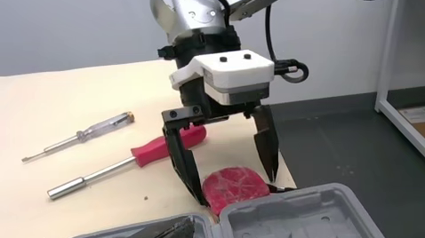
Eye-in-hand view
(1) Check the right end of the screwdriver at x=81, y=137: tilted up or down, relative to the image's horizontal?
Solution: up
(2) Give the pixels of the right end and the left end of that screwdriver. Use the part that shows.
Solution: x=133, y=116 and x=22, y=161
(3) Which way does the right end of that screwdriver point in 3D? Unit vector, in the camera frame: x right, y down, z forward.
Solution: (0.82, -0.39, 0.41)
